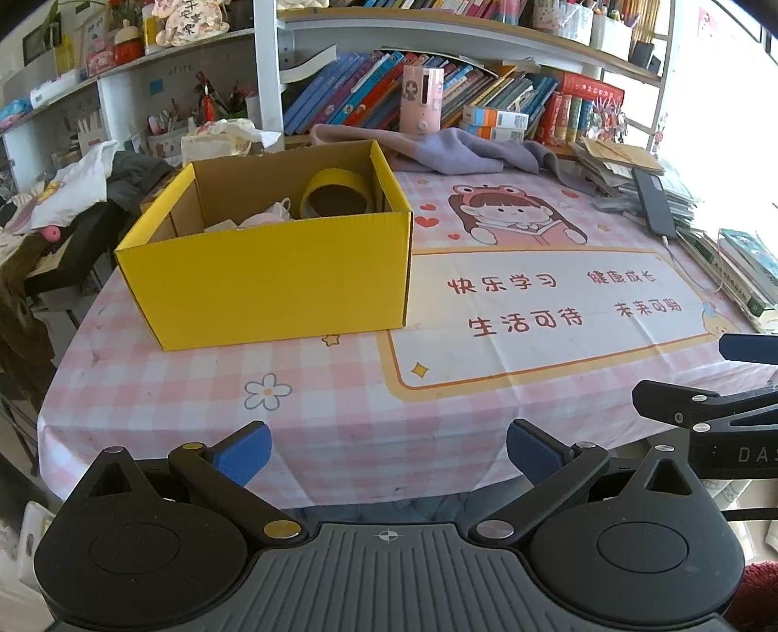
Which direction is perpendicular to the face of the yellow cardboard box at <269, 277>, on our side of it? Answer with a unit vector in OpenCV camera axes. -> x=0.16, y=0.67, z=-0.72
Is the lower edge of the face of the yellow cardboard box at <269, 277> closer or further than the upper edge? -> further
